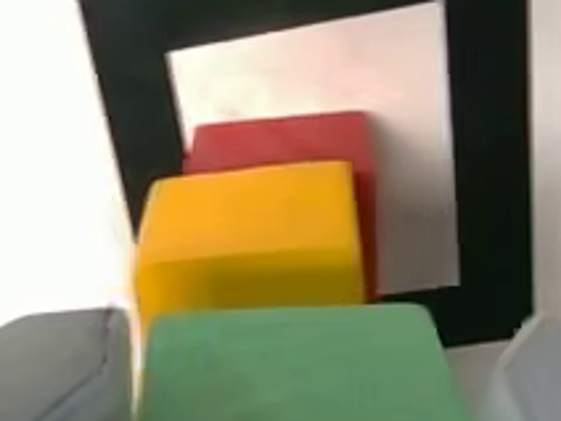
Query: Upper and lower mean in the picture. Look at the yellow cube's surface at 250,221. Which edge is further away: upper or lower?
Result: Upper.
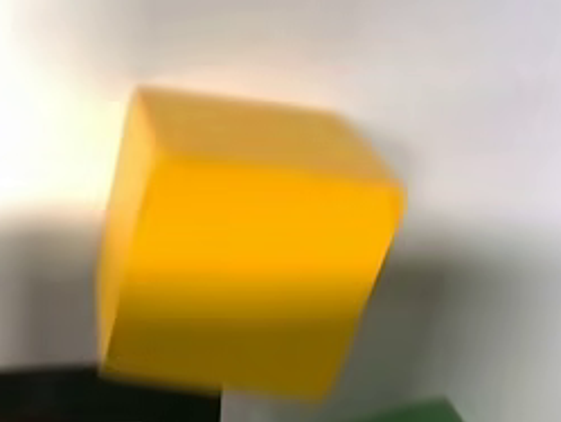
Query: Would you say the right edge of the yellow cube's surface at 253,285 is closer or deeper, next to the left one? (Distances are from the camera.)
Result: Deeper.
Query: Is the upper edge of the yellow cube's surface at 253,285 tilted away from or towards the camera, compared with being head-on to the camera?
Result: Towards.
